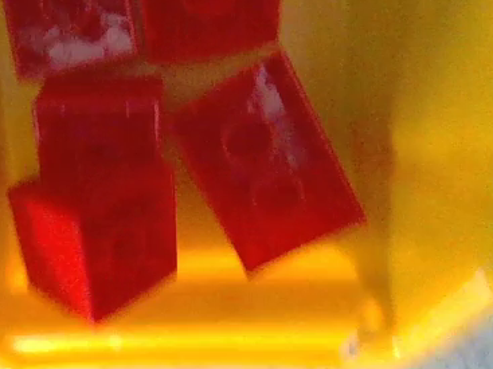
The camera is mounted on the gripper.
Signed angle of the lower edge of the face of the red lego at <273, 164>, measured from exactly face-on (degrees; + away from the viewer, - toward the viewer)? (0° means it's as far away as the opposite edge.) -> 7
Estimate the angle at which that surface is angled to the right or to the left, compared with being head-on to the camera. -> Right by 9°.
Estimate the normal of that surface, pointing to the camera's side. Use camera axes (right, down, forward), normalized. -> (0.12, 0.16, -0.98)
